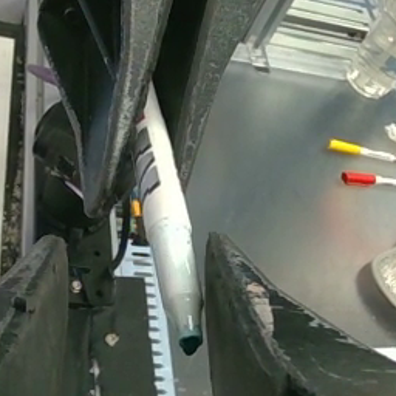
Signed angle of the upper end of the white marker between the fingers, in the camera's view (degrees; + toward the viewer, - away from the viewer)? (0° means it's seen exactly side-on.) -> -46
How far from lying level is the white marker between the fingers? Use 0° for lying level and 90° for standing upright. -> 13°
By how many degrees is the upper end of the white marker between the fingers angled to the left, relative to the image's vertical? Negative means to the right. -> 11
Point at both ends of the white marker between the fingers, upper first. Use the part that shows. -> [141, 87] and [193, 354]
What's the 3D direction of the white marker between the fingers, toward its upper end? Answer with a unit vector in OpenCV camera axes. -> (-0.17, -0.68, 0.71)
